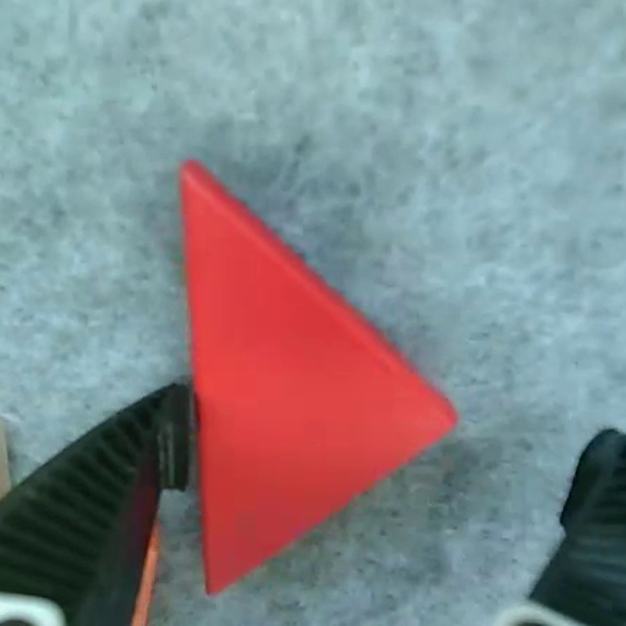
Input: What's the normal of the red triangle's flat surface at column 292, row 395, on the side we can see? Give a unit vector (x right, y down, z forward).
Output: (0.03, 0.48, -0.88)
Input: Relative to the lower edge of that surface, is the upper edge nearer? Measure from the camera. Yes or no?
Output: yes
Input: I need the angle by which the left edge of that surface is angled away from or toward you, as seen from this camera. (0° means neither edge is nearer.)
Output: 0°
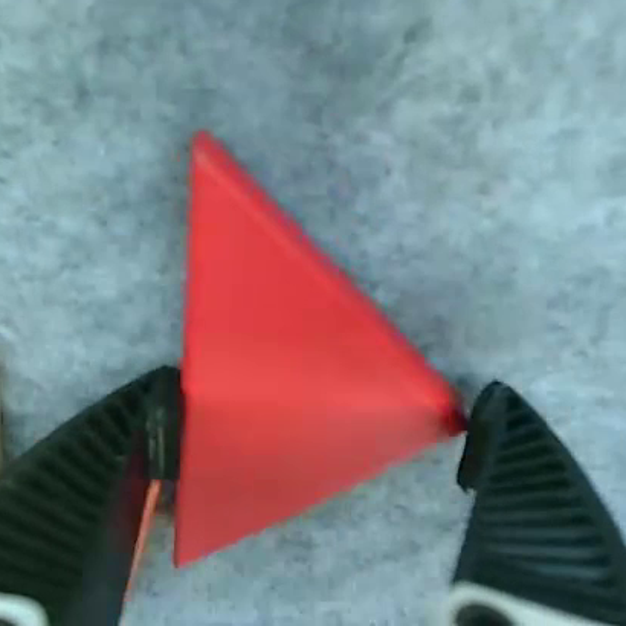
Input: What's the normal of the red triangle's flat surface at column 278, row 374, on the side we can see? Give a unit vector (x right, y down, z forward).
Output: (0.07, 0.59, -0.80)
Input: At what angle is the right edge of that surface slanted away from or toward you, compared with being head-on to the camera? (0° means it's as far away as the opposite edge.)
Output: away by 2°
